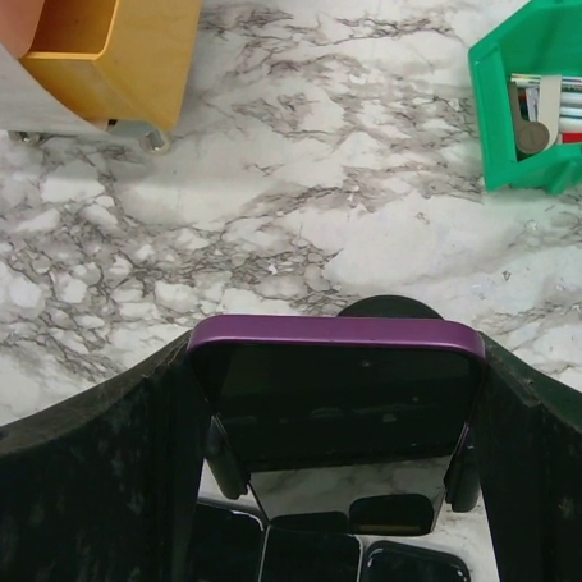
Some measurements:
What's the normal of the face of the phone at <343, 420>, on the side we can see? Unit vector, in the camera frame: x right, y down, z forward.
(-0.11, 0.73, -0.67)
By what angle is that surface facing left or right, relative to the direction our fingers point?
1 degree left
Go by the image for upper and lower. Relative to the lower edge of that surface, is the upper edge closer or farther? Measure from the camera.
Closer
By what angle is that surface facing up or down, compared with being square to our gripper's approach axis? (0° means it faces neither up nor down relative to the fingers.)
4 degrees up
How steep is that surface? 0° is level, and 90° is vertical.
57 degrees
